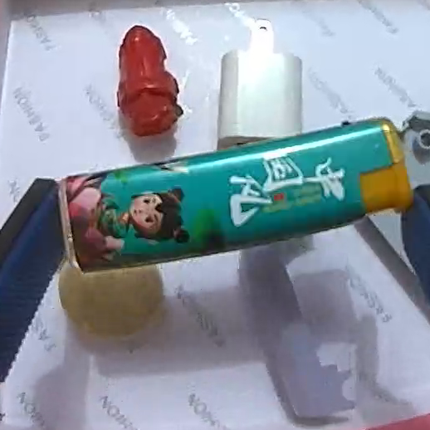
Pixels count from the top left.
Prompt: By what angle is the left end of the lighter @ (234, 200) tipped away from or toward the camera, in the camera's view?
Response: toward the camera by 3 degrees

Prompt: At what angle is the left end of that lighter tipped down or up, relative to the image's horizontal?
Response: down by 12 degrees

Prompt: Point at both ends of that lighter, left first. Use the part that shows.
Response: (61, 231) and (405, 158)

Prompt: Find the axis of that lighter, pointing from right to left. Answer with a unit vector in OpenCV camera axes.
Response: x=-0.98, y=0.21, z=0.00

